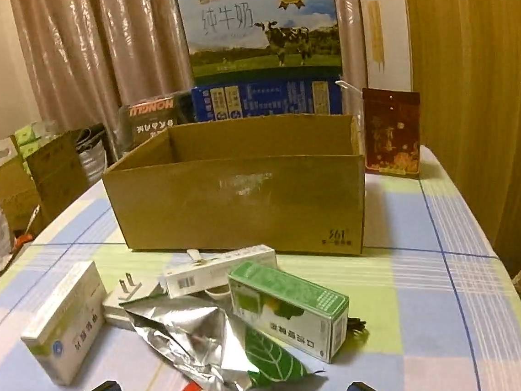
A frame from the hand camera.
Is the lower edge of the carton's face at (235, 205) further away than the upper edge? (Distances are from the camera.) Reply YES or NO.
YES
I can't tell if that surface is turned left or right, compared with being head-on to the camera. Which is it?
Left
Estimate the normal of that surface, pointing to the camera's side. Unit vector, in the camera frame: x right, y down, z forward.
x=-0.20, y=0.44, z=-0.87
